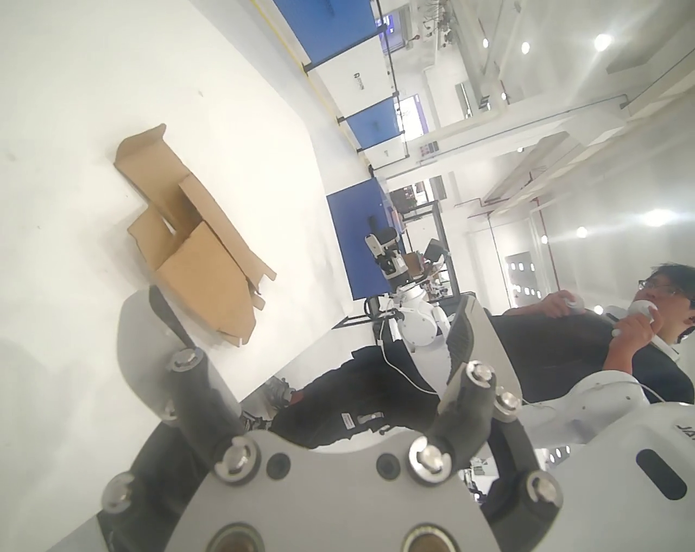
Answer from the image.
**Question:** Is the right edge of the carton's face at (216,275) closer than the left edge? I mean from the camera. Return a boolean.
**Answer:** false

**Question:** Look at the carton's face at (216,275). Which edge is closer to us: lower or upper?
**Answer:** lower

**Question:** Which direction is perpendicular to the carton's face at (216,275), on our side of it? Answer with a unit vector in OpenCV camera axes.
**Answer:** [0.94, -0.21, -0.28]

